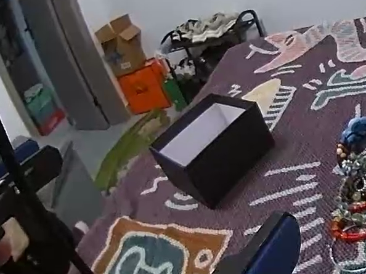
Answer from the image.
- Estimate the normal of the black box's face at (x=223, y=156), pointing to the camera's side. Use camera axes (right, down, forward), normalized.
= x=0.46, y=0.18, z=-0.87
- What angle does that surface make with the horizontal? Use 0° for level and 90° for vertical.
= 90 degrees
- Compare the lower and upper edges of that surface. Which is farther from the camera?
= Lower
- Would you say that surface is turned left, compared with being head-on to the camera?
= No
